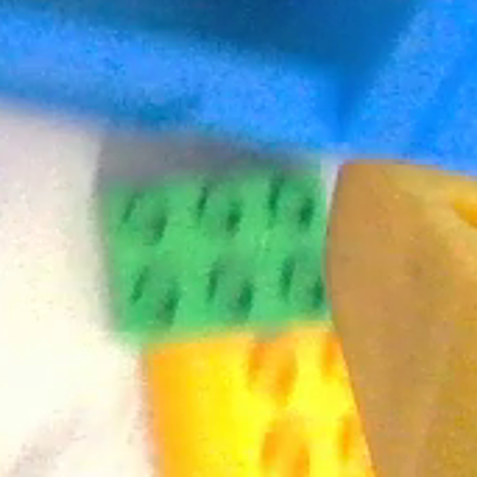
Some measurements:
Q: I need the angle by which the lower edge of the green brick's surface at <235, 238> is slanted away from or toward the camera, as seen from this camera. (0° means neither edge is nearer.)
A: Away from the camera by 4°
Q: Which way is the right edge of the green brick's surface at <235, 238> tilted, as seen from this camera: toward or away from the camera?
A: Away from the camera
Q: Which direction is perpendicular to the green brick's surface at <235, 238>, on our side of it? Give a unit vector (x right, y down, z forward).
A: (0.30, 0.06, -0.95)
